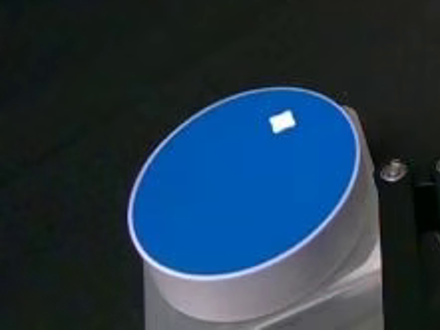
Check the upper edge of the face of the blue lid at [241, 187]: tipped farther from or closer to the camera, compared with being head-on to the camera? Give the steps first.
Normal (right, down, forward): [-0.26, -0.59, -0.76]
Result: Farther from the camera.
